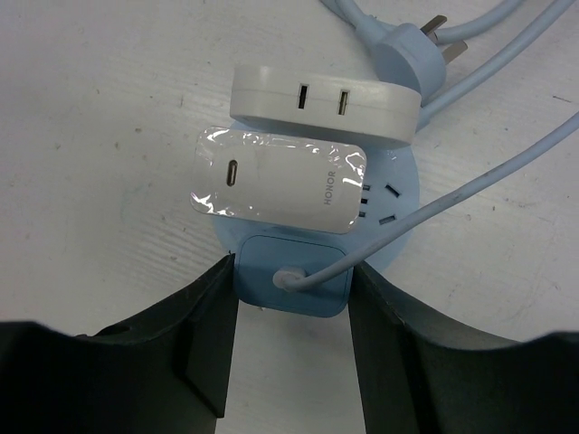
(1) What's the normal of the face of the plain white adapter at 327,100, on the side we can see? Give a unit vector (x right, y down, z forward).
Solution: [-0.11, 0.14, -0.98]
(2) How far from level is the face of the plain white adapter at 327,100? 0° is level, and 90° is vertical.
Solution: 7 degrees.
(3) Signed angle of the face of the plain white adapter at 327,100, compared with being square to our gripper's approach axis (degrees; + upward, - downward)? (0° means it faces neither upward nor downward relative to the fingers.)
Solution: 41
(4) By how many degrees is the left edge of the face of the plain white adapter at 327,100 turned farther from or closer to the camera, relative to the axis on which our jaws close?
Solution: 5 degrees farther.
